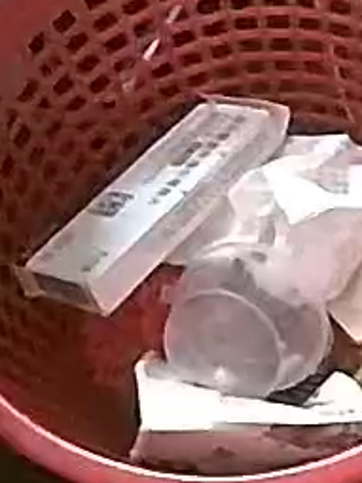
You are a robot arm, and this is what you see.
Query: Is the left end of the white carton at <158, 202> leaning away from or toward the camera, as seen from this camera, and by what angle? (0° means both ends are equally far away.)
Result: toward by 23 degrees
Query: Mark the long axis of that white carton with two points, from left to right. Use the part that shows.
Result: <45, 312> and <272, 94>
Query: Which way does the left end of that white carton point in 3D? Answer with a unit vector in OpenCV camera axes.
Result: x=-0.66, y=0.65, z=-0.38
